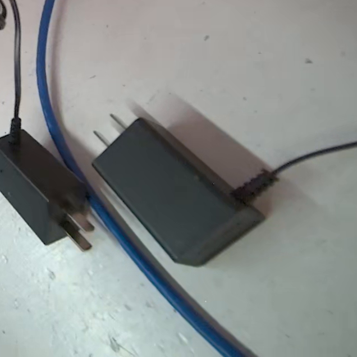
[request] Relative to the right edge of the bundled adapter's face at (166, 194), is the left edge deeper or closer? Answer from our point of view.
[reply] Deeper
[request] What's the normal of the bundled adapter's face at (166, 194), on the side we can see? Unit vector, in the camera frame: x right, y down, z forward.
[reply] [-0.37, -0.11, -0.92]
